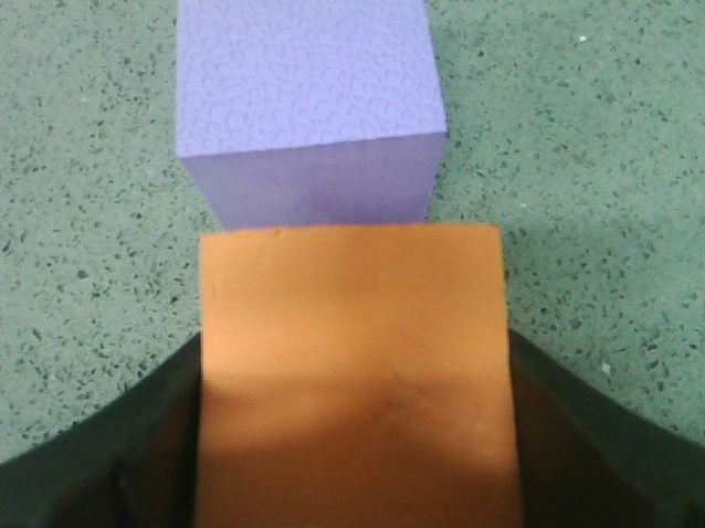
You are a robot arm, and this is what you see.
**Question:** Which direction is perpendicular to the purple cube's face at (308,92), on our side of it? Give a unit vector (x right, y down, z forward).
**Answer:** (-0.05, -0.32, -0.95)

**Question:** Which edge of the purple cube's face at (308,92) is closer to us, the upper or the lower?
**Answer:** lower

